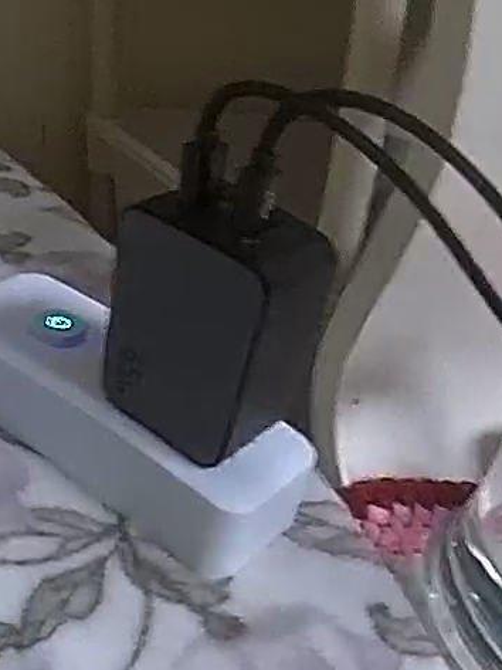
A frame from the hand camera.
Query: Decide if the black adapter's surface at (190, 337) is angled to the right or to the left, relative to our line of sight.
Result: Left
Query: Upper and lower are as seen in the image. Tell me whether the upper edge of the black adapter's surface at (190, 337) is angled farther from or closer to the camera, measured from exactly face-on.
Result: Closer
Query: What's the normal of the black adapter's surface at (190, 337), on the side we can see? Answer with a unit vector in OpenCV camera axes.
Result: x=-0.51, y=0.37, z=-0.78
